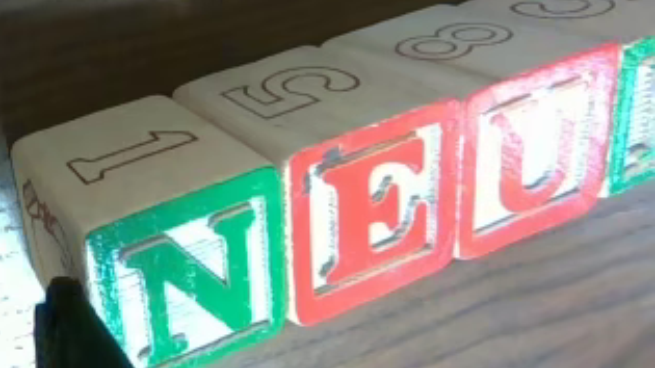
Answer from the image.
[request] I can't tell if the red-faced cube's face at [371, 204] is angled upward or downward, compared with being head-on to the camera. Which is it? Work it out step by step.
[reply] Normal (right, down, forward): (0.65, 0.36, -0.67)
Result: Down.
